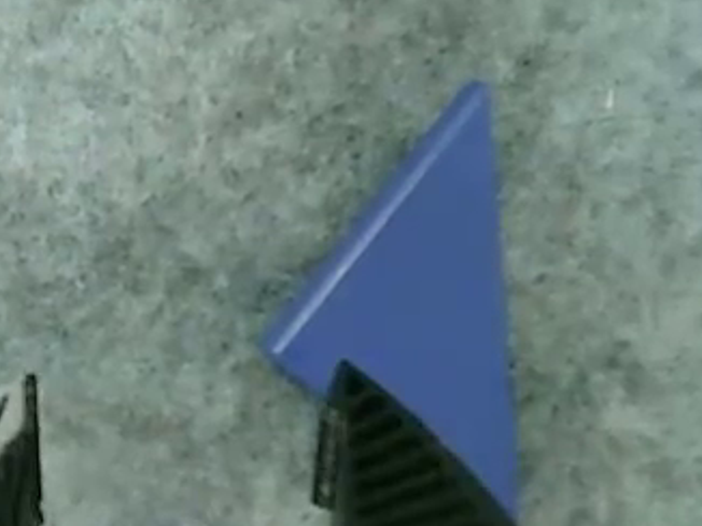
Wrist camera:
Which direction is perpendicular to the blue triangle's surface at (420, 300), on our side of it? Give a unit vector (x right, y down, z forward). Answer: (0.29, 0.11, -0.95)
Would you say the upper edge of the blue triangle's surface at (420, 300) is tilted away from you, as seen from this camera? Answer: no
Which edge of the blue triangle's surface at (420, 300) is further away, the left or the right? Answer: the right edge
